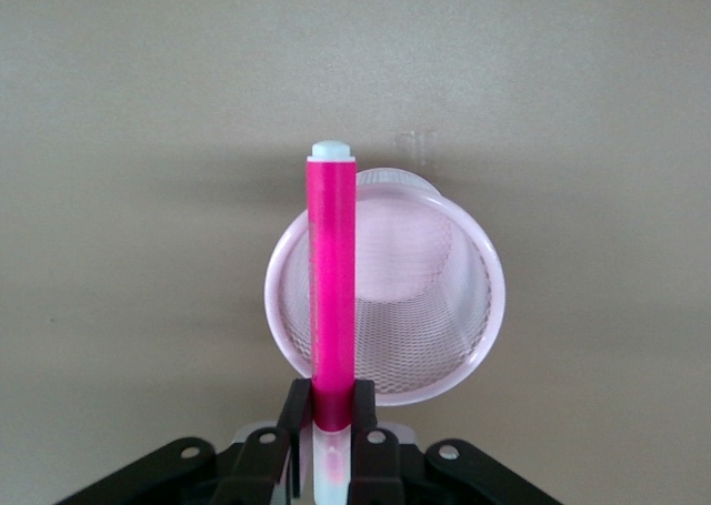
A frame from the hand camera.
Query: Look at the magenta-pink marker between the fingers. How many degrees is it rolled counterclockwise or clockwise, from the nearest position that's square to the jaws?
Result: Clockwise by 2 degrees
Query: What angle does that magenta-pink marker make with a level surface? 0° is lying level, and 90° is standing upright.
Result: 1 degree
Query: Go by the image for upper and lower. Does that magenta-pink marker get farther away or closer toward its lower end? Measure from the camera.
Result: Farther away
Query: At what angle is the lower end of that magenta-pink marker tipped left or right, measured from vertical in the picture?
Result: 0 degrees
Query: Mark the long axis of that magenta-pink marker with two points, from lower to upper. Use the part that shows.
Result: (332,504) and (333,141)
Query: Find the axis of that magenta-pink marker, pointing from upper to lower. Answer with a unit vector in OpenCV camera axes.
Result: x=-0.02, y=0.96, z=0.27
